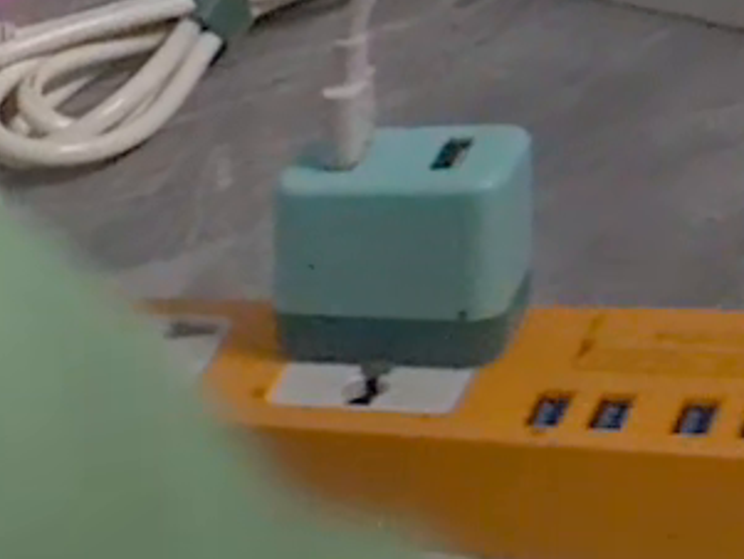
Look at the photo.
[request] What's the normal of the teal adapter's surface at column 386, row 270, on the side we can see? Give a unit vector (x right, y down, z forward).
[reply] [-0.27, 0.48, -0.83]
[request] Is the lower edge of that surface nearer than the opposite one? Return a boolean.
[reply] false
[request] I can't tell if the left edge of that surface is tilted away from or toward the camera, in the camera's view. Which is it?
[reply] away
